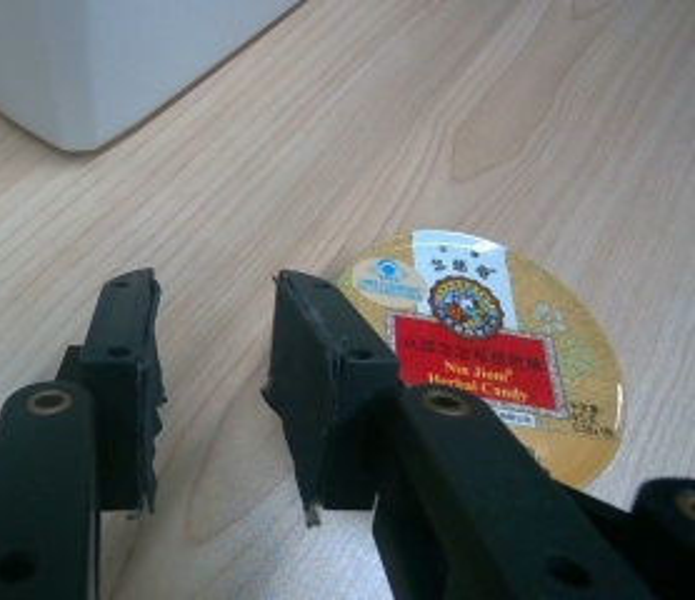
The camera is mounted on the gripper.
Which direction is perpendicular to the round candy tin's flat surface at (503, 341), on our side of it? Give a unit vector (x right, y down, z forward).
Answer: x=0.32, y=-0.49, z=-0.81
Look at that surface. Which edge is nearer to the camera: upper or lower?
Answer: The lower edge.
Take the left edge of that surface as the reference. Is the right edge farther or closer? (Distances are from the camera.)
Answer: Farther.
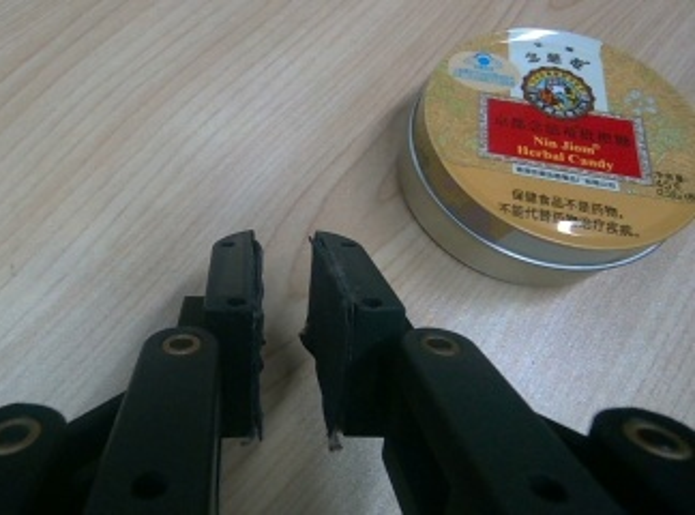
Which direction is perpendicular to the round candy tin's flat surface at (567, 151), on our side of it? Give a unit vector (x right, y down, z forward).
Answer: x=0.20, y=-0.41, z=-0.89
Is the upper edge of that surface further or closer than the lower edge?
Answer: Further.
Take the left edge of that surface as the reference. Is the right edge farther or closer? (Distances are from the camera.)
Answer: Farther.
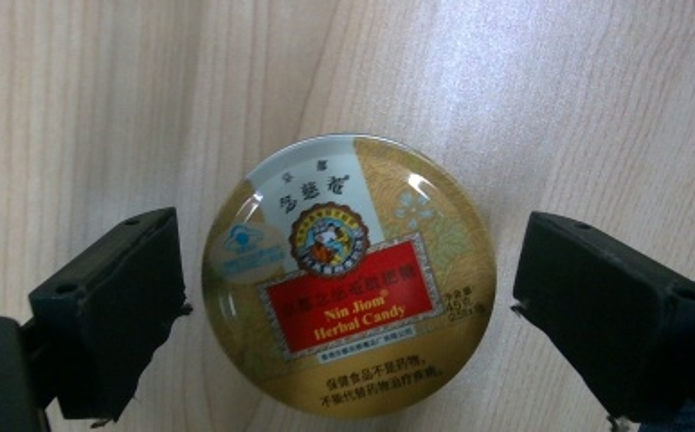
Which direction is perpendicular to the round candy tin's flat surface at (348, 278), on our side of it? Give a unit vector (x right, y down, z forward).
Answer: x=0.03, y=0.18, z=-0.98
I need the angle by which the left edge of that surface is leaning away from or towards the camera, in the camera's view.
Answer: Towards the camera by 2 deg.
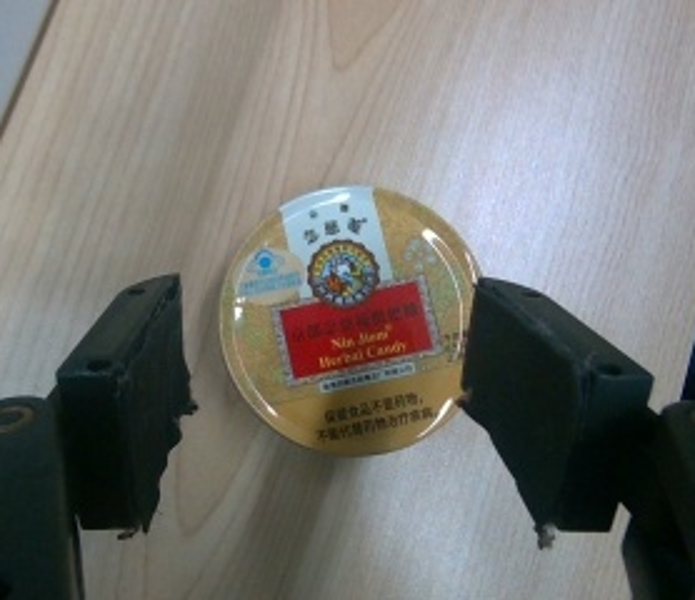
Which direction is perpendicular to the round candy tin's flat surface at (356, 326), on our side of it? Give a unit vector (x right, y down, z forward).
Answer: x=0.09, y=-0.10, z=-0.99
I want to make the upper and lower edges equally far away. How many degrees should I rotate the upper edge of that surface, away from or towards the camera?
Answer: Turn it towards the camera by 3 deg.
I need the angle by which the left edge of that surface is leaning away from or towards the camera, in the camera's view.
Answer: Towards the camera by 6 deg.
